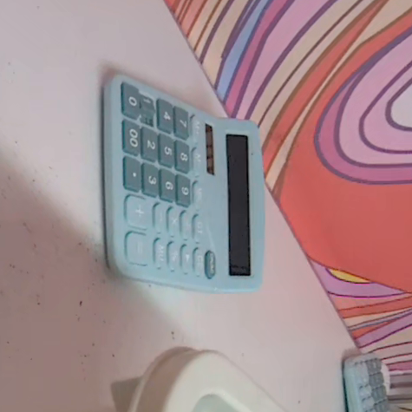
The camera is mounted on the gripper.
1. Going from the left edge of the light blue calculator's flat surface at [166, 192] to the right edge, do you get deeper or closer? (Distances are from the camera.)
Deeper
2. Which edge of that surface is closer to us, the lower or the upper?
The lower edge
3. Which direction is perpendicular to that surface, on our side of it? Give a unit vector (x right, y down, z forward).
(0.80, -0.25, -0.54)
